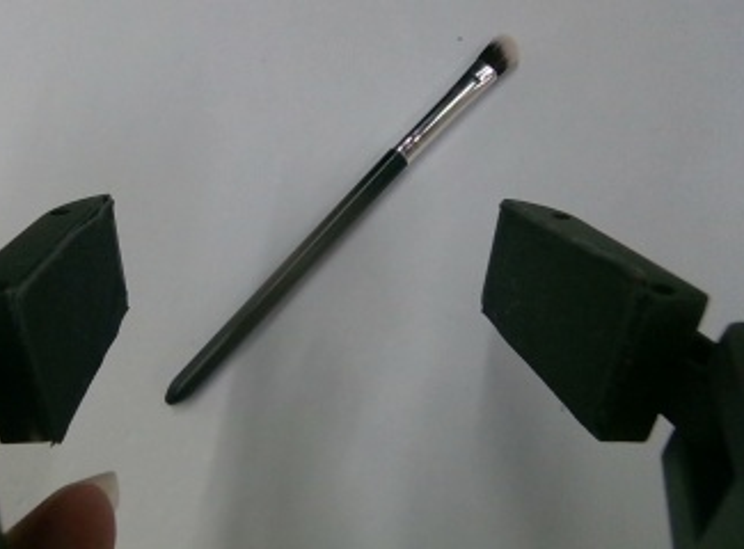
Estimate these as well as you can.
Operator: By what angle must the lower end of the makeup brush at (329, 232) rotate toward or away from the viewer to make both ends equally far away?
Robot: Turn it away from the viewer by 16 degrees
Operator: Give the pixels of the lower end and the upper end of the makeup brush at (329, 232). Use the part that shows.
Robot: (166, 402) and (512, 40)
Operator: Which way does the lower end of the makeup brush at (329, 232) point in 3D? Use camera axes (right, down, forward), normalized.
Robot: [-0.66, 0.72, -0.22]
